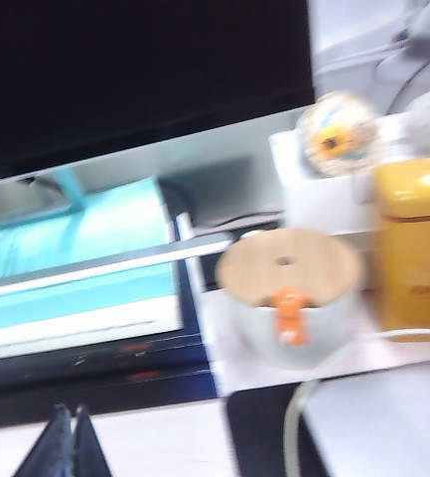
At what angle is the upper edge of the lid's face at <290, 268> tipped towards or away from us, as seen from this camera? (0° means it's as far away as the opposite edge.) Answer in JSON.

{"direction": "away", "degrees": 52}

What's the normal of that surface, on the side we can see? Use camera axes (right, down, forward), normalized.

x=-0.13, y=-0.82, z=-0.56

